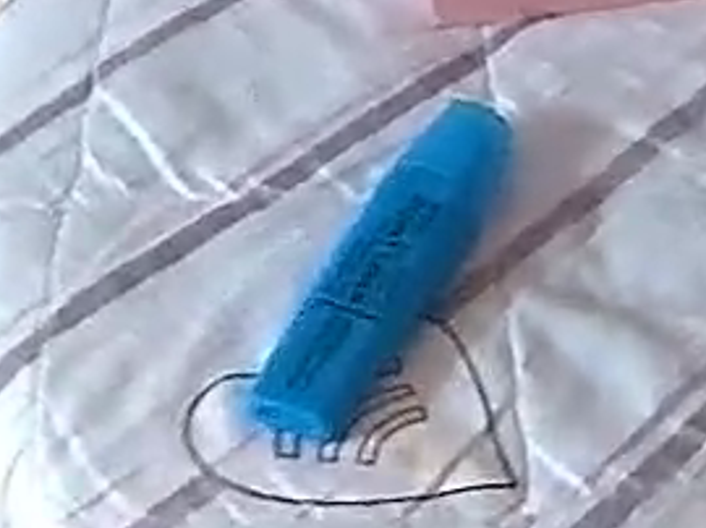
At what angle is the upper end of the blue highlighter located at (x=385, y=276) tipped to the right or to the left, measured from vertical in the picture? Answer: 32 degrees to the right.
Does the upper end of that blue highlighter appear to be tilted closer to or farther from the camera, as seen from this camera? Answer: Farther from the camera.
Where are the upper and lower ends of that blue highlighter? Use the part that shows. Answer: (x=489, y=107) and (x=278, y=441)
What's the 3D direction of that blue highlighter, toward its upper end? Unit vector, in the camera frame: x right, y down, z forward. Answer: x=0.45, y=-0.73, z=0.51
